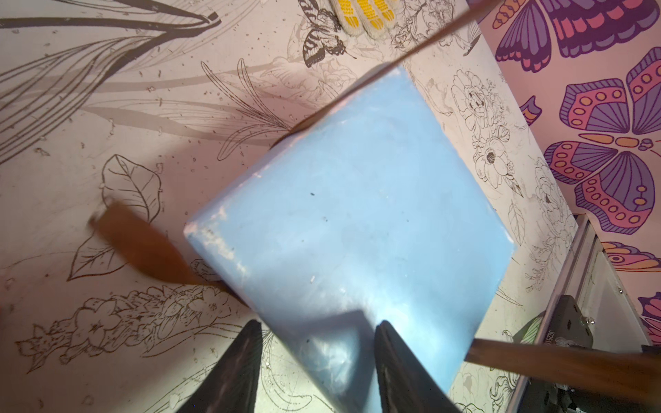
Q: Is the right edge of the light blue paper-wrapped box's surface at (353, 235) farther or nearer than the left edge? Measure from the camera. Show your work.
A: Normal (right, down, forward): (0.47, -0.18, -0.86)
Result: Farther
